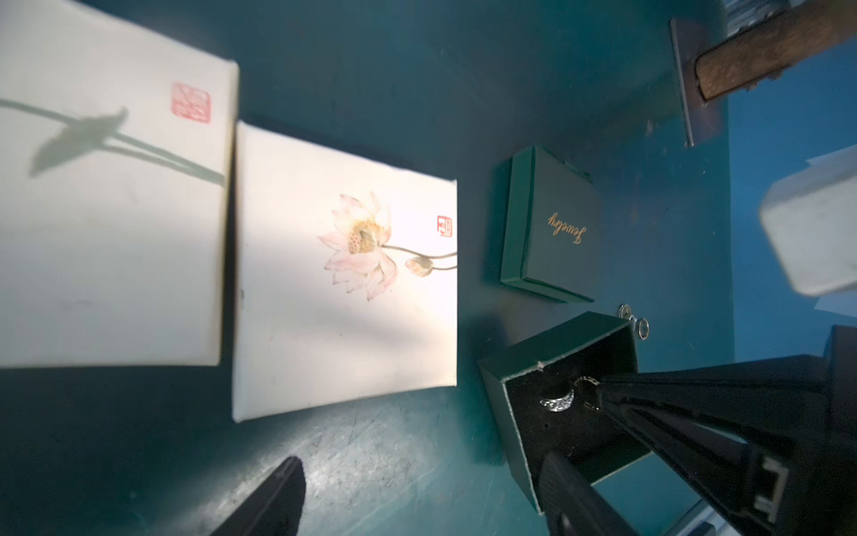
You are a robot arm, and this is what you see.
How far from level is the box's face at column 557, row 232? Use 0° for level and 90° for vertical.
1 deg
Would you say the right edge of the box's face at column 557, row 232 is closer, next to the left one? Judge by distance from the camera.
no
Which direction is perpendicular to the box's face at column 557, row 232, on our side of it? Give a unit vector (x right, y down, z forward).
x=0.55, y=-0.05, z=-0.83
